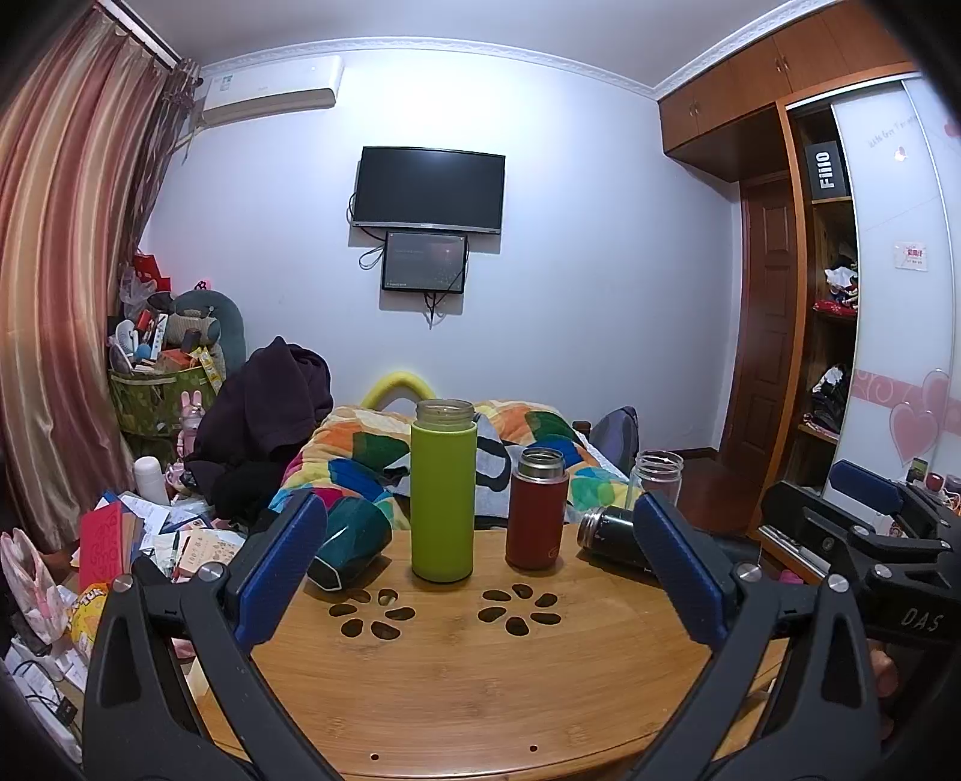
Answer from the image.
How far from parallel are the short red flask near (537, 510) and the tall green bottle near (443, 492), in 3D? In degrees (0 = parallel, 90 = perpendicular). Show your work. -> Ends: upper (544, 448); lower (529, 572)
Axis, lower to upper (right, down, forward): x=0.07, y=-0.99, z=-0.08
Other ends: upper (447, 399); lower (441, 584)
Other axis, lower to upper: x=0.06, y=-0.99, z=-0.13
Result: 3°
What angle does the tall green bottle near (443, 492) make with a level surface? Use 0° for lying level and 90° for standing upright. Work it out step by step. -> Ends: lower (441, 584); upper (447, 399)
Axis, upper to lower (right, down, forward): x=-0.06, y=0.99, z=0.13
Up: x=0.05, y=-0.99, z=-0.15
Result: 89°
